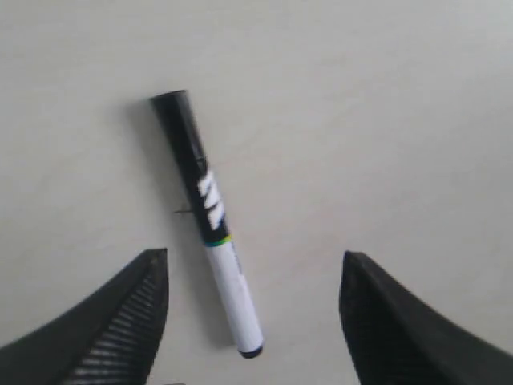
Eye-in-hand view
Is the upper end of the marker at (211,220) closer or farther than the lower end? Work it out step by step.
Ends: upper (169,92); lower (254,356)
Axis, lower to upper (right, down, forward): (-0.25, -0.91, -0.34)
Result: closer
